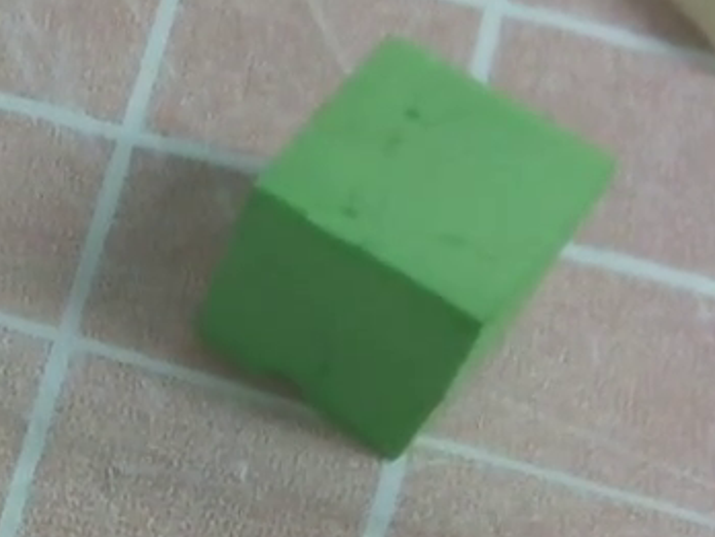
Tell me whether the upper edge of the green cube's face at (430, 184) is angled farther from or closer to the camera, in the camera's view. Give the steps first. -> Normal (right, down, forward): (0.30, -0.58, -0.76)
Result: farther from the camera
